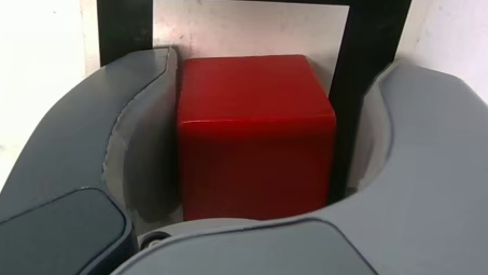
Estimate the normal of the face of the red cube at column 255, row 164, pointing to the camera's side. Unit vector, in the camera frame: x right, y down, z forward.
(0.09, 0.51, -0.86)
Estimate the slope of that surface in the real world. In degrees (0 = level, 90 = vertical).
4 degrees
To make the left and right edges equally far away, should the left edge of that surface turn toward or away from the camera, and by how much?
turn it away from the camera by 8 degrees
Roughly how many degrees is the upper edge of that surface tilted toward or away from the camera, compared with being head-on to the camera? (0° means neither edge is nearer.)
toward the camera by 34 degrees
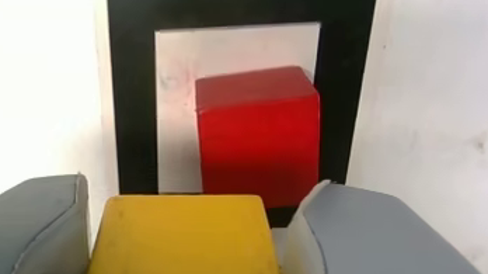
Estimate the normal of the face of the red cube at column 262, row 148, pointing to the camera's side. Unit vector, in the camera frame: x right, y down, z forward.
(0.12, 0.34, -0.93)
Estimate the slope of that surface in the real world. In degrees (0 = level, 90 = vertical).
2 degrees
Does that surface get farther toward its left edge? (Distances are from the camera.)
no
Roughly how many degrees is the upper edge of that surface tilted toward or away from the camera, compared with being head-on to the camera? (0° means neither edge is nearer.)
toward the camera by 21 degrees
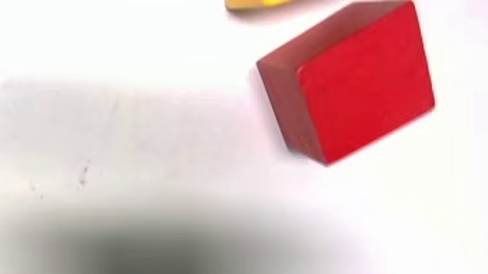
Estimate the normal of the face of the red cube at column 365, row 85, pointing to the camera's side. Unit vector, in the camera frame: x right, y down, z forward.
(0.31, 0.22, -0.92)
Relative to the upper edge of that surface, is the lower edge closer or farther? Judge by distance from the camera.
farther
